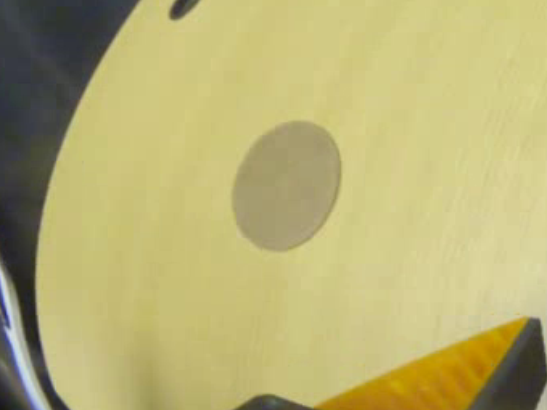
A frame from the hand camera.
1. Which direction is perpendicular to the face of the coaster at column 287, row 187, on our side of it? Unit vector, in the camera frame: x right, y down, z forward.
(-0.62, -0.42, -0.66)
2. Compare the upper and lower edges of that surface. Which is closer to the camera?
Lower
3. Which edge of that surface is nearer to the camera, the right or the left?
Right
